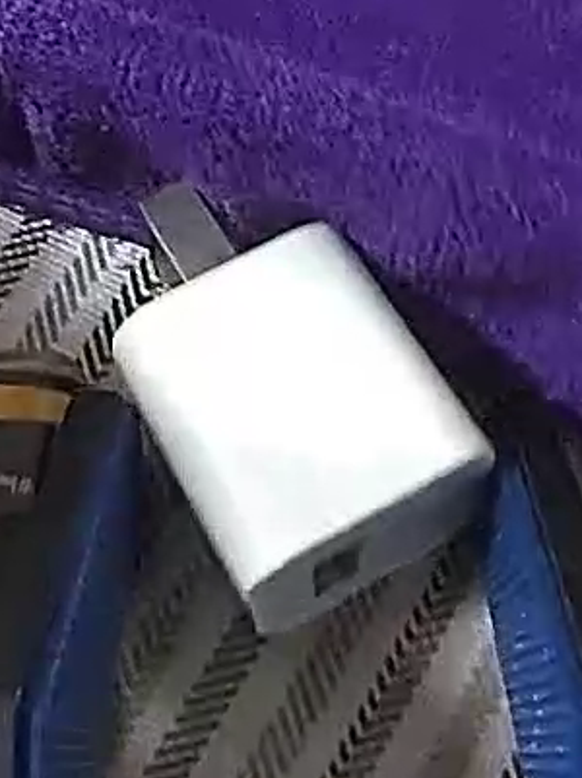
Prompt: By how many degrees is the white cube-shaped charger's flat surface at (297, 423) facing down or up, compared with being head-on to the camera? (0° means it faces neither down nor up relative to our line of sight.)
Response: 19° up

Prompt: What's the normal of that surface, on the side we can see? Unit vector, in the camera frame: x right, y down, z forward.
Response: (-0.11, -0.36, -0.93)

